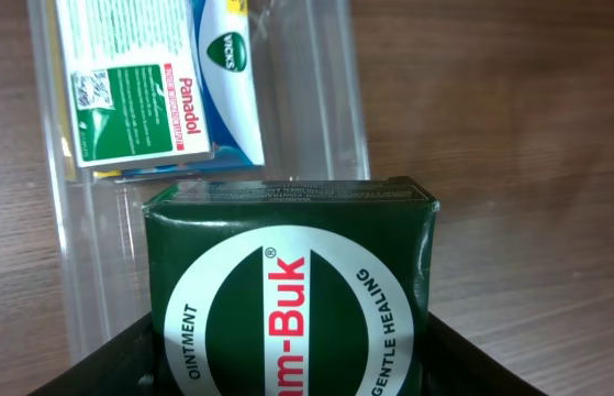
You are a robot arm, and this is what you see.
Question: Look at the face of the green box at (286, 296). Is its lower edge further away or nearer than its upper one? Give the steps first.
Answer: Normal (right, down, forward): (0.03, 0.18, -0.98)
Result: further away

